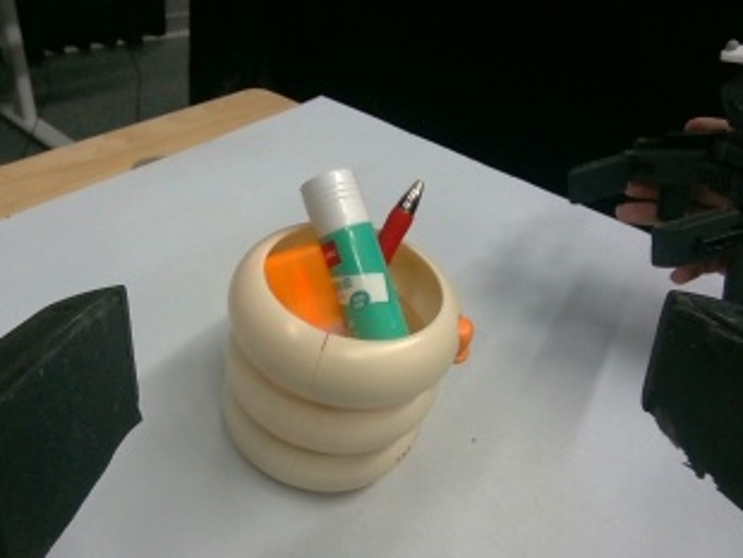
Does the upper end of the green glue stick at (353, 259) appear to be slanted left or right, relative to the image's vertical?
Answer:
Left
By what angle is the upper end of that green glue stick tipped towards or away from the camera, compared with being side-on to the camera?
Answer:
6° away
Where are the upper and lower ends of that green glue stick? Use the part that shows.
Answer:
(324, 173) and (381, 344)
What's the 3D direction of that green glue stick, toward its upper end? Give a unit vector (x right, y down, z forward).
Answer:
[-0.32, -0.95, 0.05]
